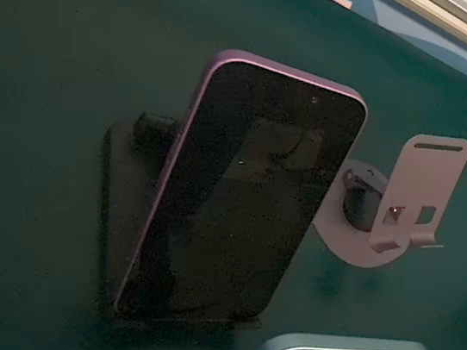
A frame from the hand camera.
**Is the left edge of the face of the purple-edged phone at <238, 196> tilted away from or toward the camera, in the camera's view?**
toward the camera

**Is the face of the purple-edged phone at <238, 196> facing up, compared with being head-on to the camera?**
no

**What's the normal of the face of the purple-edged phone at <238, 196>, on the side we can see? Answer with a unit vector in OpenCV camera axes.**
(0.13, 0.62, -0.78)

